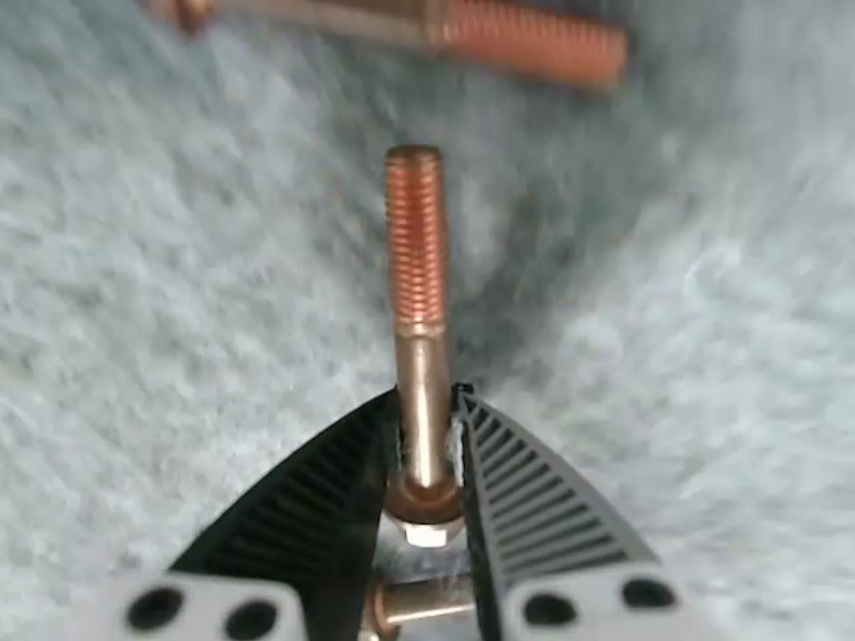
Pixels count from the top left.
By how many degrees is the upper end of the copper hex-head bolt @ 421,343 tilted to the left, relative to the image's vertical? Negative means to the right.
2
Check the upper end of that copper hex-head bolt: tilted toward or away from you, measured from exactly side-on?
Toward.
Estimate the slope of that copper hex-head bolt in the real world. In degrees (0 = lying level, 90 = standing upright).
7°.
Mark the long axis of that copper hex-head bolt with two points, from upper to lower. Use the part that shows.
414,145 and 428,547
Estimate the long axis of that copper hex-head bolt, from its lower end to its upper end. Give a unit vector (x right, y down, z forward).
(-0.03, -0.93, -0.37)
